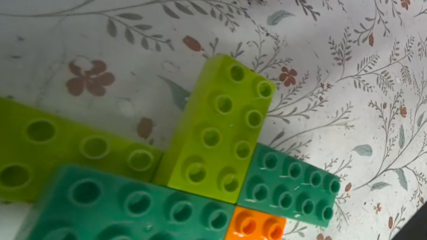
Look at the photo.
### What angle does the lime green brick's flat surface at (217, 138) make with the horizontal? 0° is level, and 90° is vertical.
8 degrees

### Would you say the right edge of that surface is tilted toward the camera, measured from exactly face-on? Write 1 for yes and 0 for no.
0

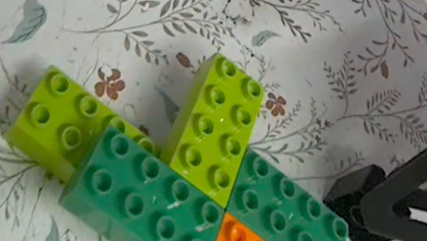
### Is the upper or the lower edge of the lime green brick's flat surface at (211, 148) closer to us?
the lower edge

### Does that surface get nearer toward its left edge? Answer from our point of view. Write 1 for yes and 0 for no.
1

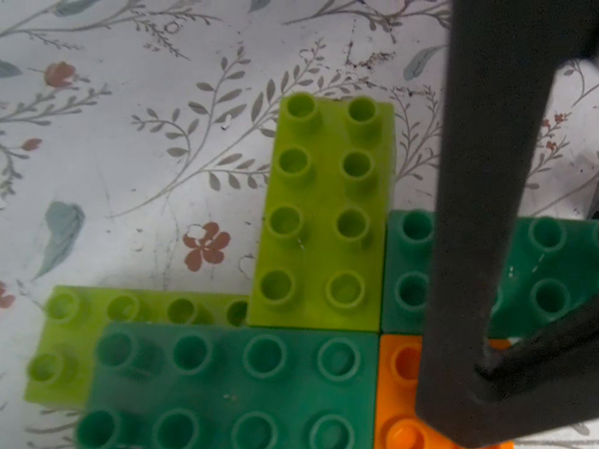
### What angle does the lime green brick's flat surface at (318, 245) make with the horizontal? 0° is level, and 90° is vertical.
1 degree

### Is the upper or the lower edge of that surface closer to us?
the lower edge

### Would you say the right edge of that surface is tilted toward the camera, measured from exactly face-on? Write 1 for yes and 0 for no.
1

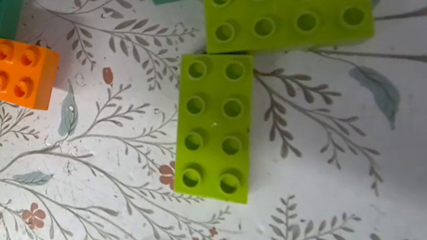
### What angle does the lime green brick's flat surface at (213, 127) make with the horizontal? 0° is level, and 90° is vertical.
2 degrees

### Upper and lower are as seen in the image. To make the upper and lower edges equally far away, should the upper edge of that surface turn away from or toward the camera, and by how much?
turn it 1 degree away from the camera

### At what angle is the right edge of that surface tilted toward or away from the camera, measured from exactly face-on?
1 degree away from the camera

